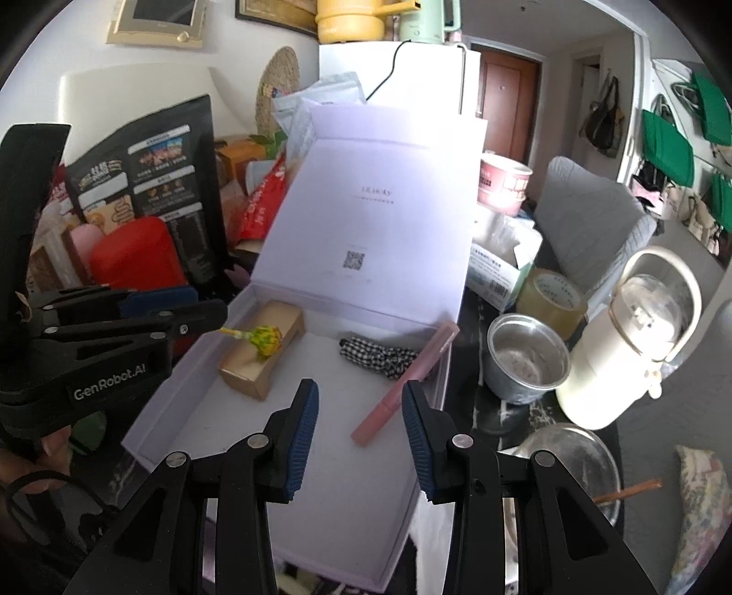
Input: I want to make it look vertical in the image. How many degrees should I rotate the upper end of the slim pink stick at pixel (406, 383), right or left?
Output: turn it left by 40 deg
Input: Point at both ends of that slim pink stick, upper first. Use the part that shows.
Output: (454, 322) and (355, 441)
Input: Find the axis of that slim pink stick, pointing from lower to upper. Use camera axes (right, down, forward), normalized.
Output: x=0.65, y=-0.73, z=0.22
